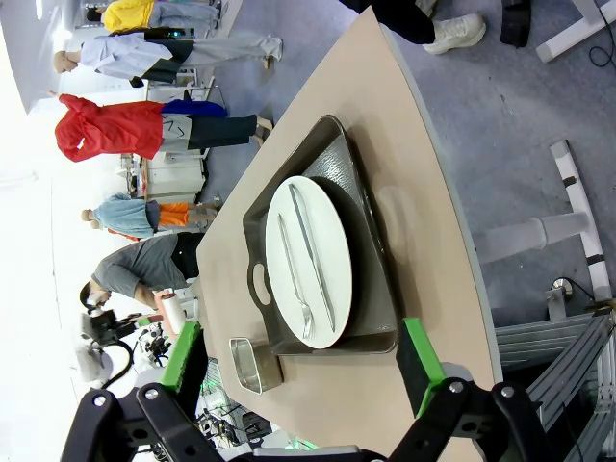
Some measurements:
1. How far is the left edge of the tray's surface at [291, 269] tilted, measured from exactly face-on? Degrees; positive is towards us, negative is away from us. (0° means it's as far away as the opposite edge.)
-60
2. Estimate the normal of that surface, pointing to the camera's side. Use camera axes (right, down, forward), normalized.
[-0.83, 0.06, -0.55]
